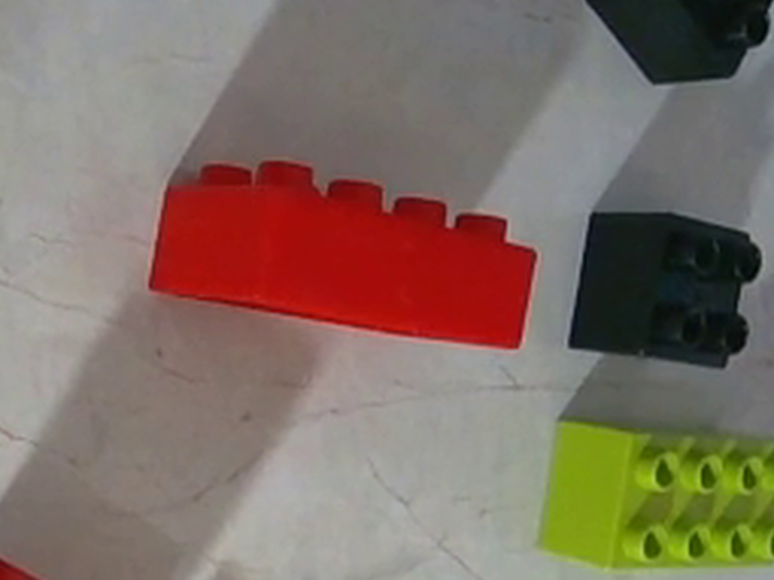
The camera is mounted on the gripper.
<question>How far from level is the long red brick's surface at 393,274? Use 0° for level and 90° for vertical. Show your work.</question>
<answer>Normal (right, down, forward): x=0.69, y=0.09, z=-0.72
Up: x=0.70, y=0.07, z=-0.71
Result: 2 deg.</answer>
